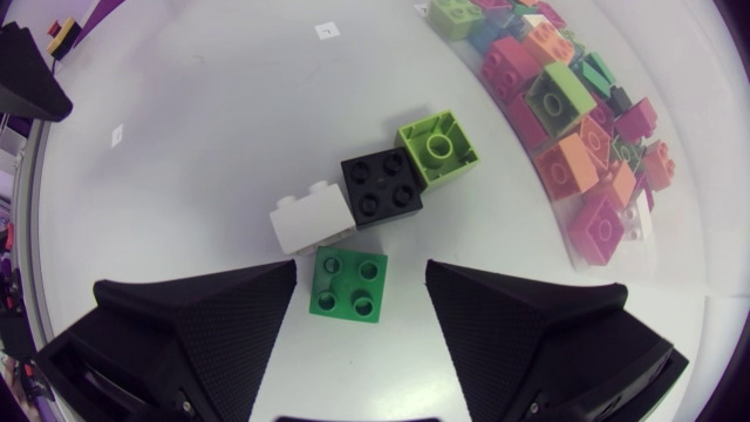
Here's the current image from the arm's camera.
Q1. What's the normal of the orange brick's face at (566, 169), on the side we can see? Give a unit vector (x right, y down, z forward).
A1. x=-0.91, y=0.42, z=-0.03

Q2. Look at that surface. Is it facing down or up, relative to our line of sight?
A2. Down.

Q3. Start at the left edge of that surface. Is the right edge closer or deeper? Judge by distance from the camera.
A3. Closer.

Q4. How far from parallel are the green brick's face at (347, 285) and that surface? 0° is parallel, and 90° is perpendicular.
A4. 86°.

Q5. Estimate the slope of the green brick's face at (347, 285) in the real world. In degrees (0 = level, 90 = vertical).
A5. 1°.

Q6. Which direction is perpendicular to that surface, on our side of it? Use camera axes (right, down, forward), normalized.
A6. x=0.04, y=-0.16, z=-0.99

